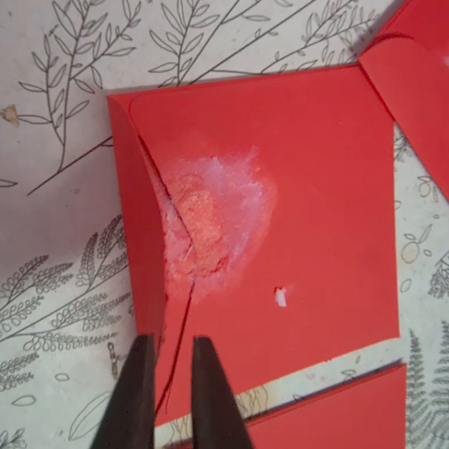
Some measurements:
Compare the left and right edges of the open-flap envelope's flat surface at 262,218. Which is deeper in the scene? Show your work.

Normal (right, down, forward): x=0.39, y=0.33, z=-0.86
Result: the right edge

